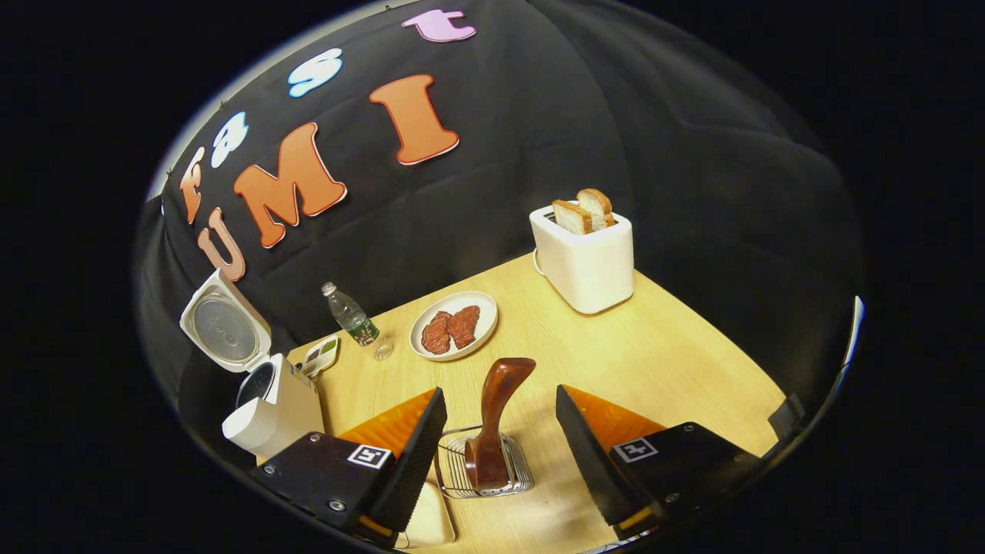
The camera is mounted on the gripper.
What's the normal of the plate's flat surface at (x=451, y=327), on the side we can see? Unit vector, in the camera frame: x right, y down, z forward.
[-0.33, -0.78, -0.54]
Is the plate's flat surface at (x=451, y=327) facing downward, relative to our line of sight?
no
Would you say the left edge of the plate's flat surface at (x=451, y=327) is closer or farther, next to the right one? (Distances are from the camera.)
farther
